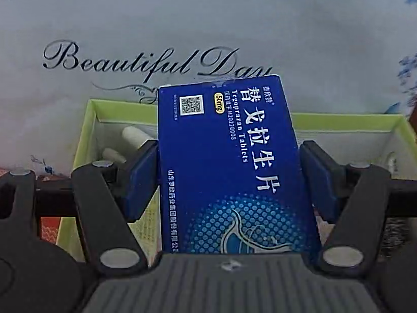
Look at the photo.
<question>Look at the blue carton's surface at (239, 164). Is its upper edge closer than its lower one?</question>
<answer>no</answer>
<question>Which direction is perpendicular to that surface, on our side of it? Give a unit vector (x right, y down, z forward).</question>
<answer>[-0.18, -0.36, -0.91]</answer>
